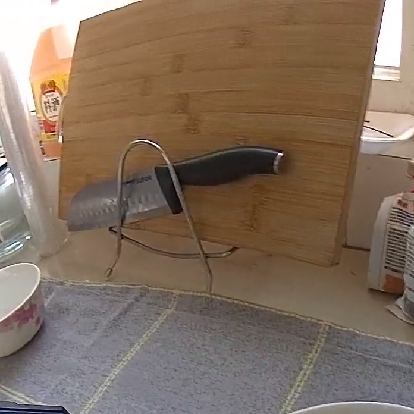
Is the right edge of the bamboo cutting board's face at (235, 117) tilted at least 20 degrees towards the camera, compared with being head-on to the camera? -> yes
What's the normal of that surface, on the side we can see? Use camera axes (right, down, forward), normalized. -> [-0.61, 0.04, -0.79]
